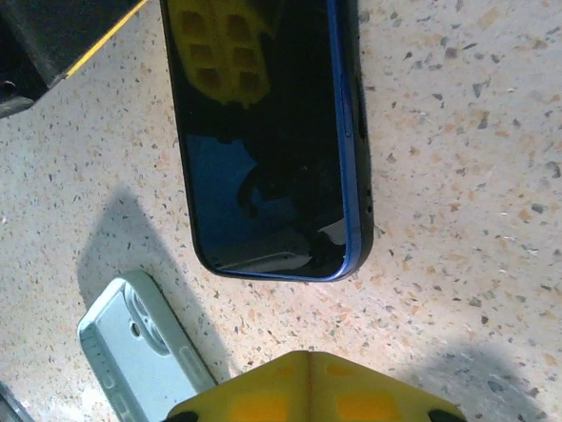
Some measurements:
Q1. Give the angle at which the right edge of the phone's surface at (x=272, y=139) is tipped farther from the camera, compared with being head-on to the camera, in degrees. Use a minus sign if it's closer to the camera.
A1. -34

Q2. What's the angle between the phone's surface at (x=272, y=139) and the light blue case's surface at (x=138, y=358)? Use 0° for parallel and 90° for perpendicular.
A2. 1 degree

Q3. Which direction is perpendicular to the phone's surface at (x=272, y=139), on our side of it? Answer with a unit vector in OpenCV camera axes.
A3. [-0.54, 0.12, -0.83]

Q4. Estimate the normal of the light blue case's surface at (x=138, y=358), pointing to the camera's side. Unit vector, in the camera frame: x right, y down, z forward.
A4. [-0.55, 0.13, -0.82]

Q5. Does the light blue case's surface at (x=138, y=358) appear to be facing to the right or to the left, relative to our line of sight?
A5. to the left

